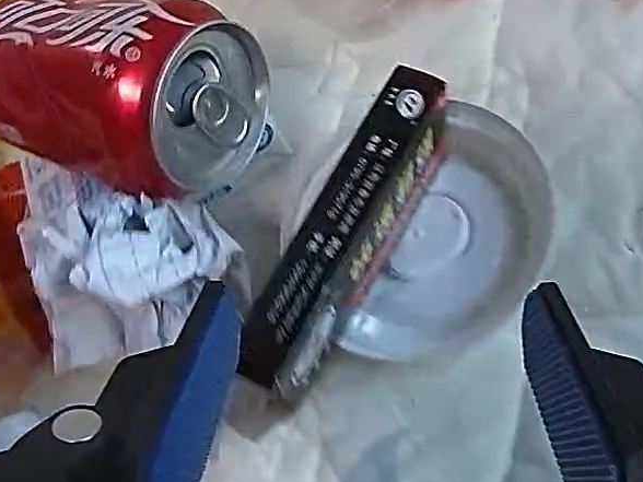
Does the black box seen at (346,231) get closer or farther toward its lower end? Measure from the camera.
Closer.
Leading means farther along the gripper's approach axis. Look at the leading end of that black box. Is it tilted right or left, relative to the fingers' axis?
Right.
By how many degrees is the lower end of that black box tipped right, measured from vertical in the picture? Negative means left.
-31
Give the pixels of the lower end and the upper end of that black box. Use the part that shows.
(254,382) and (438,78)
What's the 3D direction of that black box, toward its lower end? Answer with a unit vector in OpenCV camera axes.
(-0.49, 0.80, -0.35)
